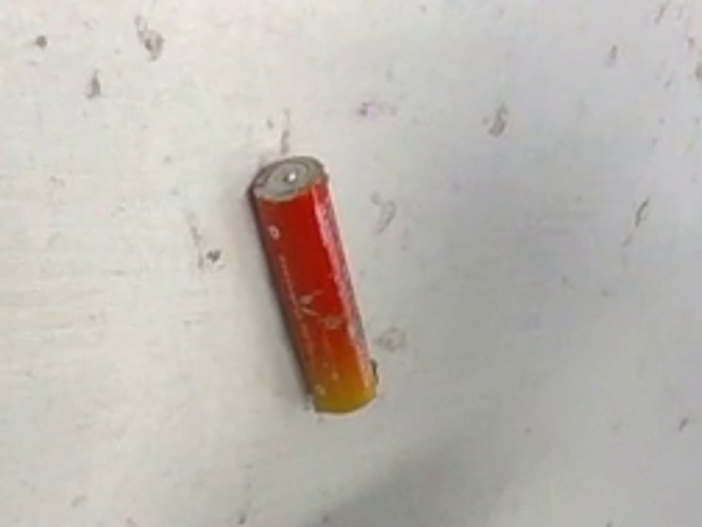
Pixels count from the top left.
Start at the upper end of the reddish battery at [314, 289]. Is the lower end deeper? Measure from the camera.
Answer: Yes
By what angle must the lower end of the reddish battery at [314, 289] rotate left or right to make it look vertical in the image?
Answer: Turn it left by 16 degrees
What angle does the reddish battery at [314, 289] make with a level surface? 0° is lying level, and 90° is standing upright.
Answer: 2 degrees
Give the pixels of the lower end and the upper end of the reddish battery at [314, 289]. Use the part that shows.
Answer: [349, 413] and [277, 160]
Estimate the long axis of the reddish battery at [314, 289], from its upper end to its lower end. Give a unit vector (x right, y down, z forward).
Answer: [0.23, 0.81, 0.54]
